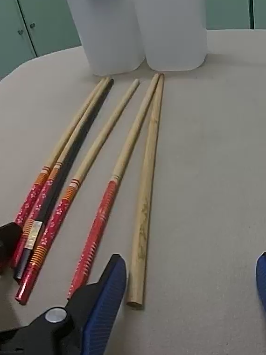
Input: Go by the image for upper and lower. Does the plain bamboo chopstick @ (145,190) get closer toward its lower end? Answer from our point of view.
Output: Yes
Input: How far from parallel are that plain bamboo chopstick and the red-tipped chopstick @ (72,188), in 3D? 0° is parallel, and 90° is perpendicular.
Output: 10 deg
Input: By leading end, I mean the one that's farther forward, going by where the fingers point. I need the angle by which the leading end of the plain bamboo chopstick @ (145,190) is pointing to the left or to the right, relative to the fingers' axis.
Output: Left by 2 deg
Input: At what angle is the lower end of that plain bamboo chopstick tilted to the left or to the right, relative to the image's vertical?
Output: Left by 7 deg
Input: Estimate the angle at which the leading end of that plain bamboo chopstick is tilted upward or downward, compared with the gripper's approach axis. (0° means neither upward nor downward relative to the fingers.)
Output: Up by 31 deg
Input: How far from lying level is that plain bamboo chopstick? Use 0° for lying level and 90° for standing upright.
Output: 0 deg
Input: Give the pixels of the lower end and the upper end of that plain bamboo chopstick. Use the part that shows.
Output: (134,307) and (161,74)
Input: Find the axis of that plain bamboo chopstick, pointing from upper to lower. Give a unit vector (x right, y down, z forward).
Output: x=-0.12, y=0.70, z=-0.71
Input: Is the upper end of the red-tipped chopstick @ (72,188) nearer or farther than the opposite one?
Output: Farther
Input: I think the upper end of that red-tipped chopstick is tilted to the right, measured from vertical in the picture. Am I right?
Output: Yes
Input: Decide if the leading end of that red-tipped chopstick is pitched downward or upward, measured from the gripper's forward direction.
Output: Up
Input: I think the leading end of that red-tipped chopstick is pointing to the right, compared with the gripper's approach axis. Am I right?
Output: Yes
